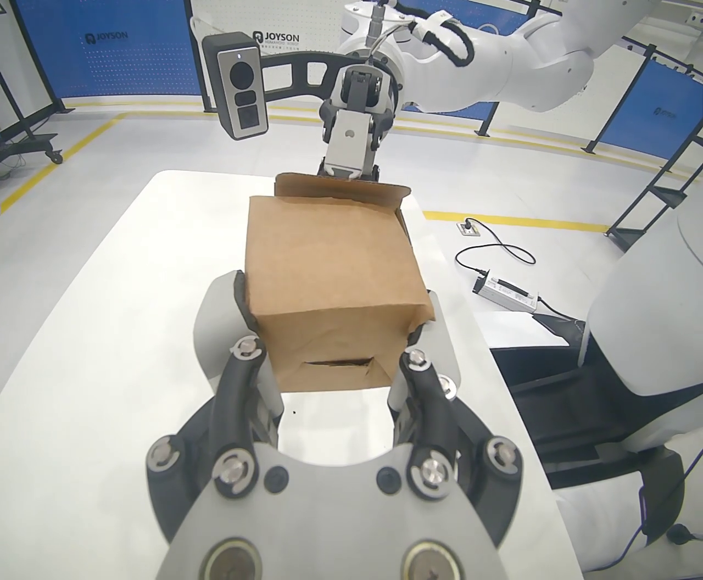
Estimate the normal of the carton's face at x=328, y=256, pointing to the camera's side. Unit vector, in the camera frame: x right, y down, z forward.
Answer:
[0.14, -0.63, -0.77]
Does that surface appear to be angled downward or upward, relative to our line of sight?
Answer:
Upward.
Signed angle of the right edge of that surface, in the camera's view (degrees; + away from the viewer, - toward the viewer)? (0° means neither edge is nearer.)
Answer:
6
